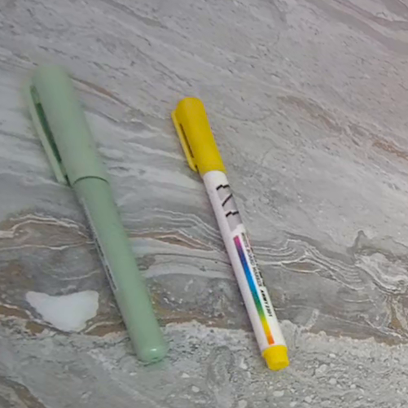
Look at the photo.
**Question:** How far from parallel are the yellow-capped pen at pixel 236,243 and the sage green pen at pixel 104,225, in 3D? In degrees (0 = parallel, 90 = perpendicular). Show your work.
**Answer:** Ends: upper 183,98; lower 282,368
Axis, lower to upper (right, down, forward): (-0.20, -0.78, 0.60)
Other ends: upper 37,64; lower 160,360
Other axis, lower to upper: (-0.26, -0.78, 0.57)
Result: 4°

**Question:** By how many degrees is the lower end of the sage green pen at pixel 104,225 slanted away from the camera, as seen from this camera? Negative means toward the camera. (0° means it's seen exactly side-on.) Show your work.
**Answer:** Ends: lower 160,360; upper 37,64
Axis, upper to lower (right, down, forward): (0.26, 0.78, -0.57)
Result: -36

